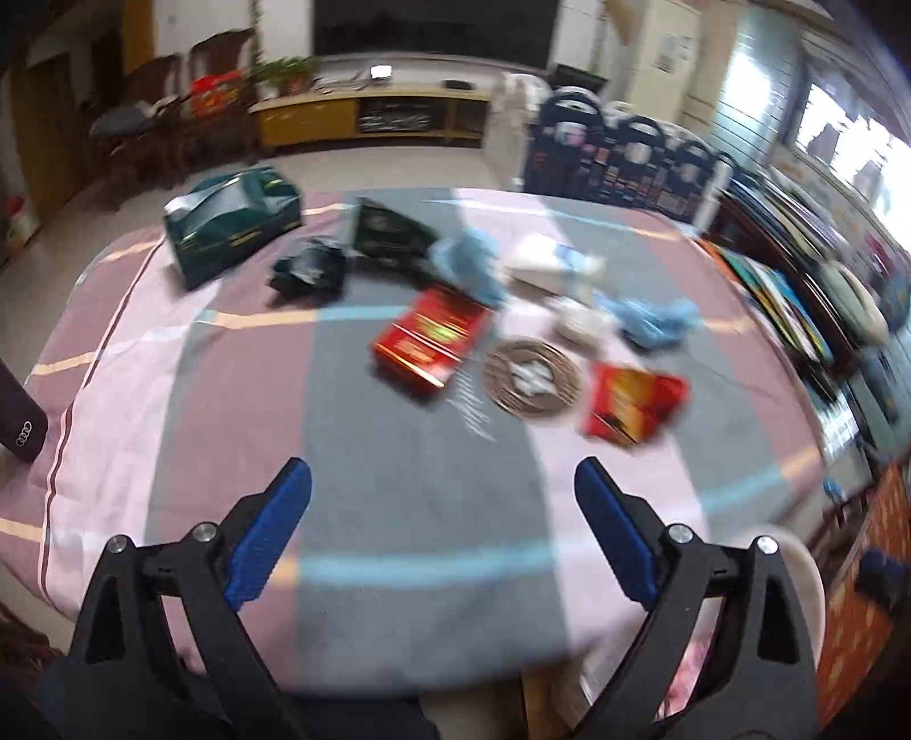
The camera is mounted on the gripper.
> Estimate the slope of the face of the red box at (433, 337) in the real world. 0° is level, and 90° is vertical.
1 deg
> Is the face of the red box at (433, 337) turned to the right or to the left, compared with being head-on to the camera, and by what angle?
To the right by 7 deg
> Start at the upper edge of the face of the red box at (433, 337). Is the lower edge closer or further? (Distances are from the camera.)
Closer
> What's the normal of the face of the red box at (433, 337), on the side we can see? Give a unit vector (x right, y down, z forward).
x=0.14, y=-0.59, z=-0.79
